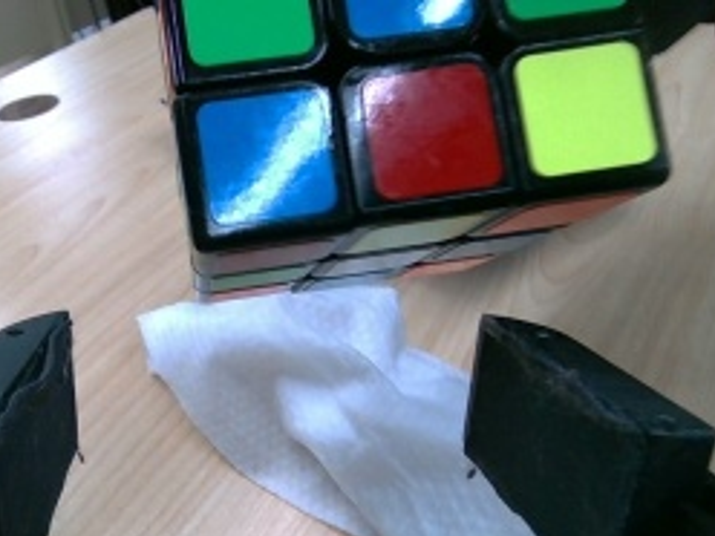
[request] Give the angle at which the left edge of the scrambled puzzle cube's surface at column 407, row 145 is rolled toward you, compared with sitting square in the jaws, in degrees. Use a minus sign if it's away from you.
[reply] -1
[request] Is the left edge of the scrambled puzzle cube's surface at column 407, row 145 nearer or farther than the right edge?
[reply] Nearer
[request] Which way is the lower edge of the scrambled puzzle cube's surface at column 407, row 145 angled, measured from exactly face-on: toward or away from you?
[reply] Toward
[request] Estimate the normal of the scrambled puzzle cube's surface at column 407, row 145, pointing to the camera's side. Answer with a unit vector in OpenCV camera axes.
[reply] [0.21, -0.10, -0.97]
